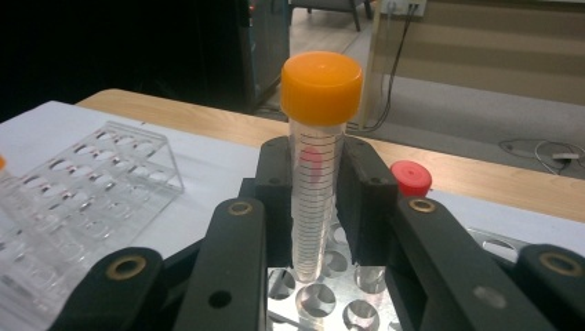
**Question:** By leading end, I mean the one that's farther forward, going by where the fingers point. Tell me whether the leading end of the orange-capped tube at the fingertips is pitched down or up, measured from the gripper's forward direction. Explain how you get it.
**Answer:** Ends: lower [307, 282]; upper [323, 52]
Axis, upper to lower (right, down, forward): x=0.00, y=0.73, z=0.68
Fingers: x=-0.01, y=-0.30, z=0.96
Result: Down

